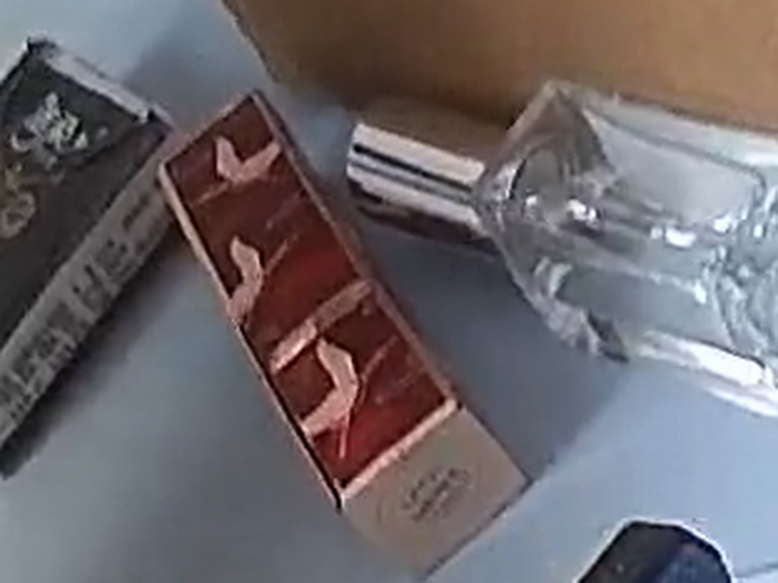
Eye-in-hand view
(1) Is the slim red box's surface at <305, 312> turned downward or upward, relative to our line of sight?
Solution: up
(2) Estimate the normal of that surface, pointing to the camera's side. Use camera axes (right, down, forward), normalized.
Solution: x=-0.43, y=-0.56, z=-0.71
